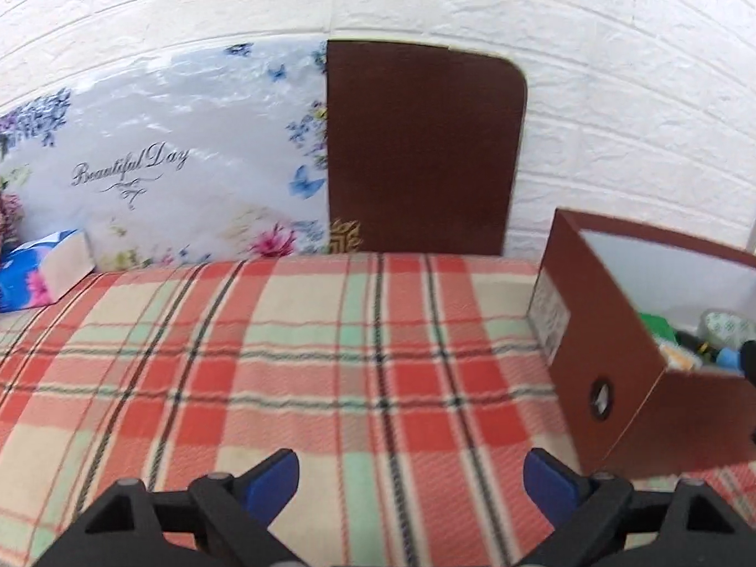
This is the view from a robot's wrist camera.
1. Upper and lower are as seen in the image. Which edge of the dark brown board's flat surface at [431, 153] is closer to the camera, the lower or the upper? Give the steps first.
Normal (right, down, forward): (0.04, 0.44, -0.90)
Result: The upper edge
